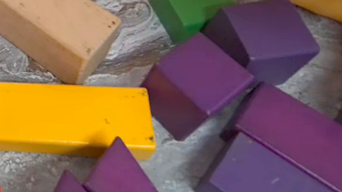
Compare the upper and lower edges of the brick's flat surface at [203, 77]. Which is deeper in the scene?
the upper edge
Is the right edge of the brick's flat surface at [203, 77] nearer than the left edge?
no
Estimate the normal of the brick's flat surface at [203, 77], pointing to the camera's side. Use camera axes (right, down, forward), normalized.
x=0.34, y=-0.44, z=-0.83
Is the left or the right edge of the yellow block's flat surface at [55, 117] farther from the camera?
the right edge
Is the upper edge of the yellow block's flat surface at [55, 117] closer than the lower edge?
no
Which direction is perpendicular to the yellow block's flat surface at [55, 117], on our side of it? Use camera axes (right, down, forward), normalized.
x=0.35, y=-0.45, z=-0.82
